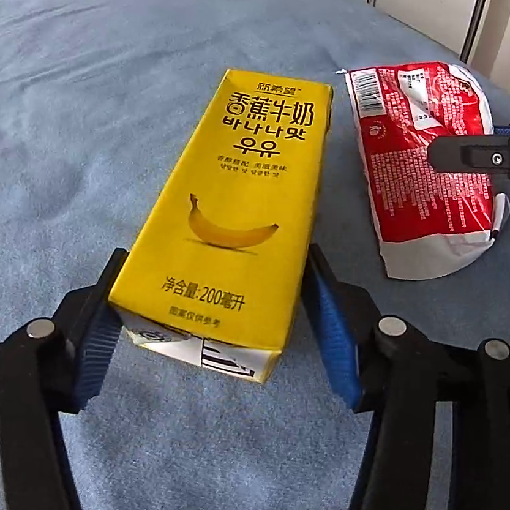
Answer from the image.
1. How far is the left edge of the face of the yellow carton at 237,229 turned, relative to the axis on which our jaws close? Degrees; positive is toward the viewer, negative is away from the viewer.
-3
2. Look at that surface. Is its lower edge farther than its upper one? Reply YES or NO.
NO
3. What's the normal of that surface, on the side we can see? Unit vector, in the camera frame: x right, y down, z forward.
[0.05, -0.54, -0.84]
